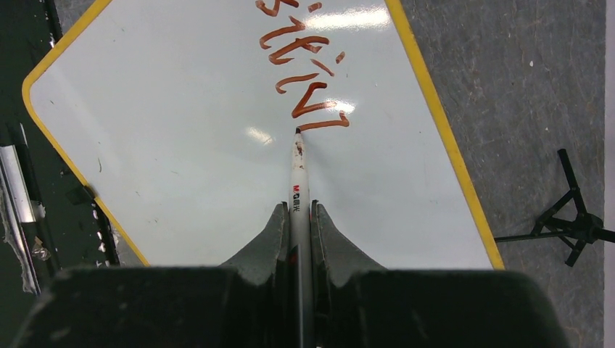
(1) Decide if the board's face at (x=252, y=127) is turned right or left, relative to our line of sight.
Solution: Left
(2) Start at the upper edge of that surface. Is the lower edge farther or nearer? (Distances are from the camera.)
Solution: Farther
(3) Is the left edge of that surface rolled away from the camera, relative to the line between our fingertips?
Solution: Yes
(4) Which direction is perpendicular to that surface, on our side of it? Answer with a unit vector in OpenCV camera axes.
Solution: x=-0.29, y=0.42, z=-0.86
